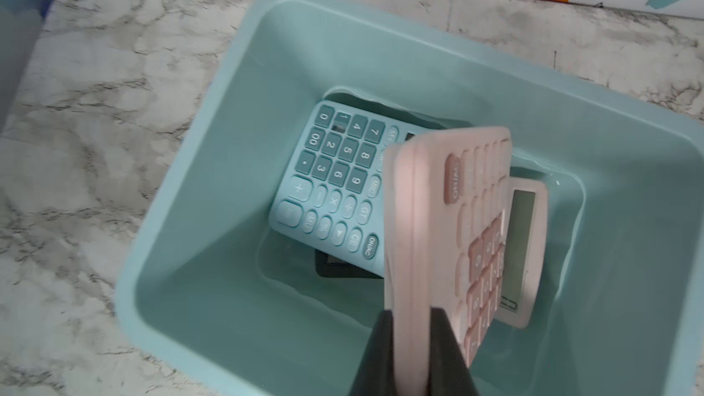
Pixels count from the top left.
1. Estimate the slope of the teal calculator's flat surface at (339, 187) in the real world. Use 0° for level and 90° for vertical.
2°
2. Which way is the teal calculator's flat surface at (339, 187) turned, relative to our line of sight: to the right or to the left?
to the left
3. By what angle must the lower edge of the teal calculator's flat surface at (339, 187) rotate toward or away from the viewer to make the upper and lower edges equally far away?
turn it away from the viewer by 8°
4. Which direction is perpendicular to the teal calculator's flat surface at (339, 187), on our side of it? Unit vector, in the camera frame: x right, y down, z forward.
[-0.24, -0.10, -0.97]
